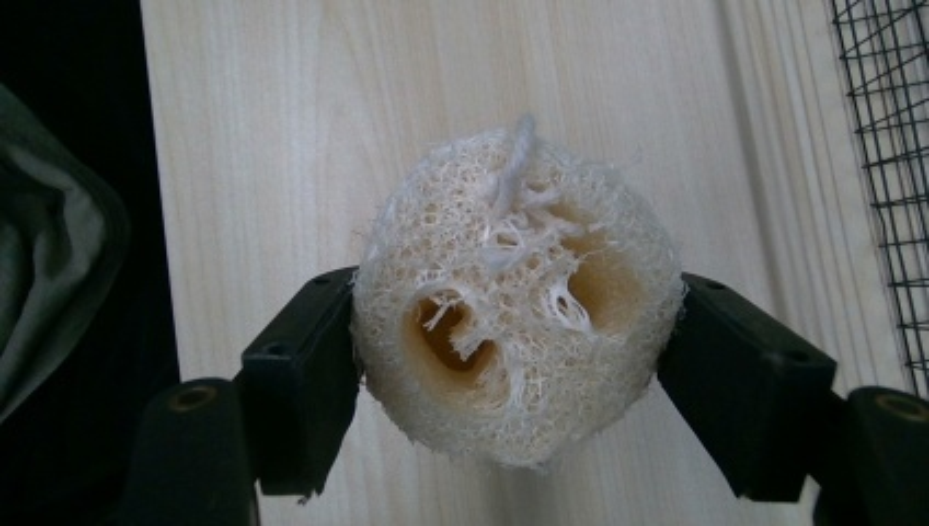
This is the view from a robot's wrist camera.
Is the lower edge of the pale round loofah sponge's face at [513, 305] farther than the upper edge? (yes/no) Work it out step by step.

Normal (right, down, forward): (0.02, 0.11, -0.99)
Result: yes

